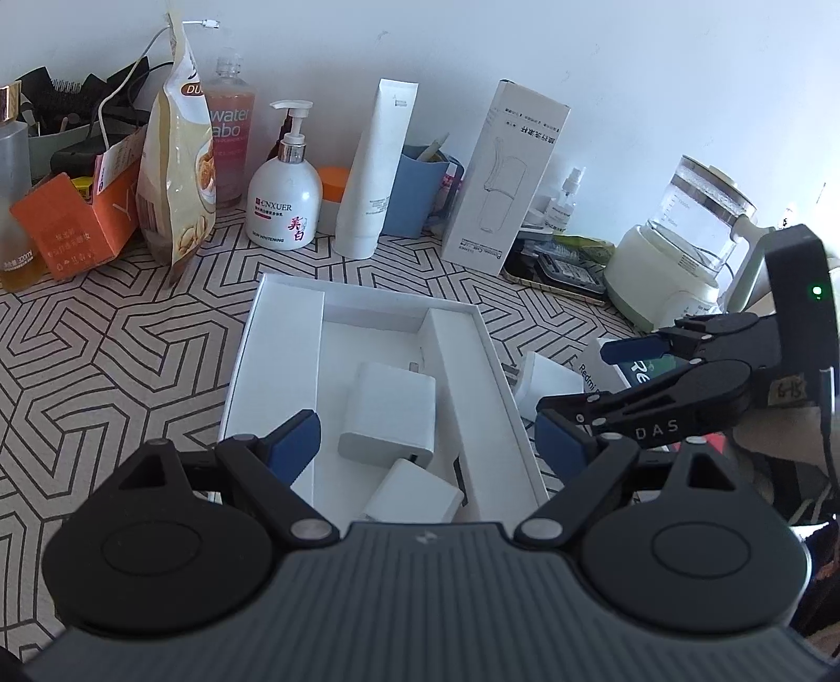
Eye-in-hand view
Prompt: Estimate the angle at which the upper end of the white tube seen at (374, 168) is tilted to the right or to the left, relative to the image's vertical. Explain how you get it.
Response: Ends: upper (402, 79); lower (350, 258)
Result: Right by 16 degrees

